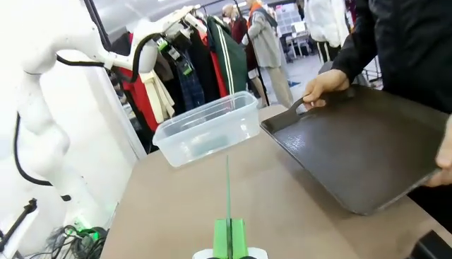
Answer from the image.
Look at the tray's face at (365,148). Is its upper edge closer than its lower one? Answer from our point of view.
No

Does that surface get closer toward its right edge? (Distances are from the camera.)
Yes

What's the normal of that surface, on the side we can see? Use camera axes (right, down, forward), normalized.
x=-0.45, y=-0.84, z=-0.31

